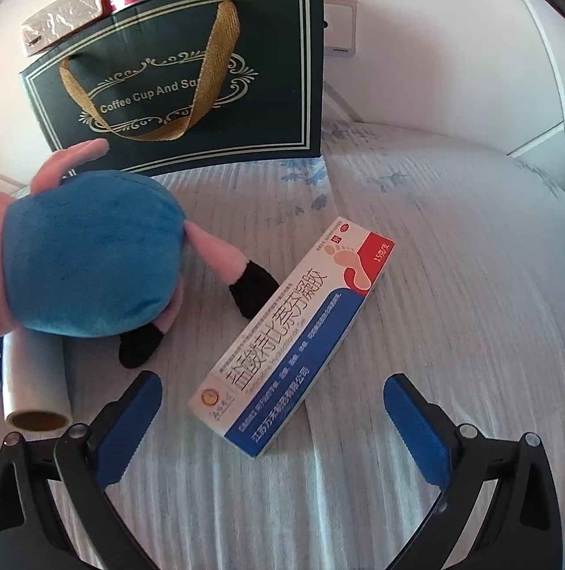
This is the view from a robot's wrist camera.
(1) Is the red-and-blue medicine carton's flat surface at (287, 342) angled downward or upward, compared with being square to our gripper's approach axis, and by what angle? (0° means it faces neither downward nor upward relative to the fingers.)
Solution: 44° up.
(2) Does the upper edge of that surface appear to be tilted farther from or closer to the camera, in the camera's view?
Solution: Farther.
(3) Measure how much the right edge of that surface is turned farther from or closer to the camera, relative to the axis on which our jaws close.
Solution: 4° closer.
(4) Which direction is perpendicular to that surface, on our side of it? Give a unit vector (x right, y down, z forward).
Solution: x=-0.03, y=-0.53, z=-0.85
